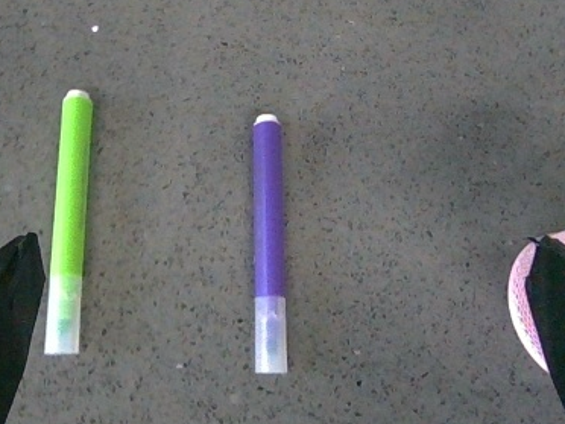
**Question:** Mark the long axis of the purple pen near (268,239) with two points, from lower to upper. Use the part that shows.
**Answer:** (270,373) and (267,114)

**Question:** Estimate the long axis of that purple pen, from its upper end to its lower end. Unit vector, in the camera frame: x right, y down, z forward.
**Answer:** x=0.02, y=0.96, z=-0.28

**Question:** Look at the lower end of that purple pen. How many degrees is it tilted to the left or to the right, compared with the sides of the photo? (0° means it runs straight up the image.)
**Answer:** 1 degree right

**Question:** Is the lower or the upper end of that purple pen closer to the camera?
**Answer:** Lower

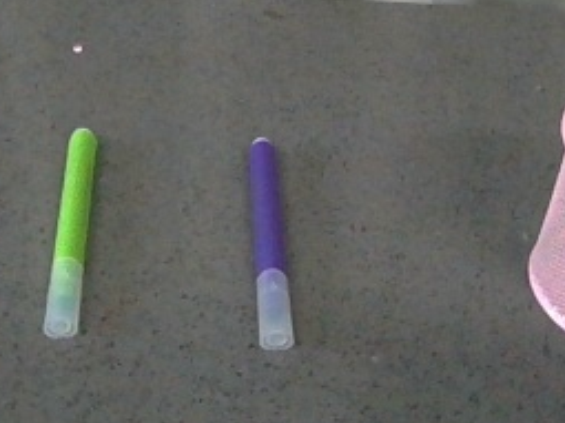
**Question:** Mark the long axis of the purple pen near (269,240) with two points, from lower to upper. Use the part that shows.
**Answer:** (278,349) and (260,138)

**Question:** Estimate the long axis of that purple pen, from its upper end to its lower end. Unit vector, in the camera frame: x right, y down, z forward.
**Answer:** x=0.07, y=0.70, z=-0.71

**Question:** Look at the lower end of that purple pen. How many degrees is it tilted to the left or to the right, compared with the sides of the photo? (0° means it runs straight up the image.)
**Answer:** 5 degrees right

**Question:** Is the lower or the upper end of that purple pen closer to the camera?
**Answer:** Lower

